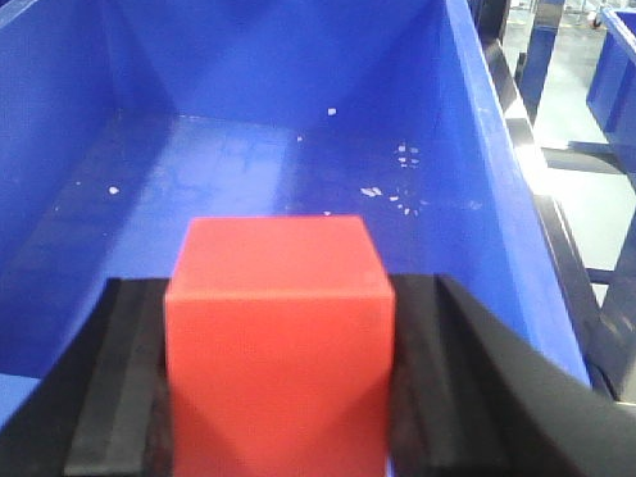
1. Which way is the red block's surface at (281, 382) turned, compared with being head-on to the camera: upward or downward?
Down
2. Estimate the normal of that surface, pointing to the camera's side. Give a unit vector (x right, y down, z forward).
x=0.14, y=0.43, z=-0.89
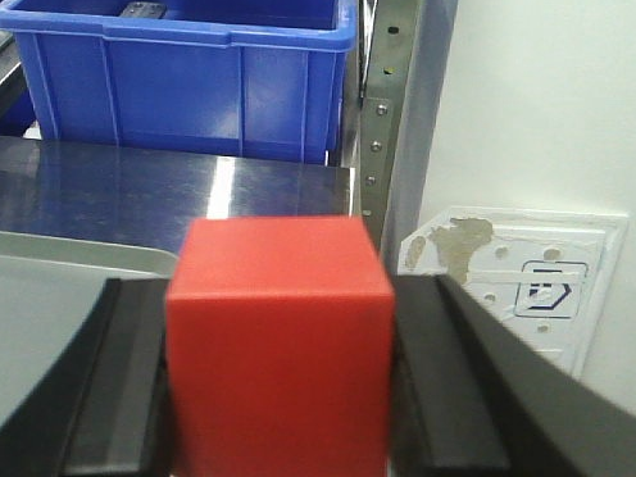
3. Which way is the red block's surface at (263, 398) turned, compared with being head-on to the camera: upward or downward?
Down
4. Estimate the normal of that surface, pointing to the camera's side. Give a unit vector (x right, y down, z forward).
x=0.14, y=0.34, z=-0.93
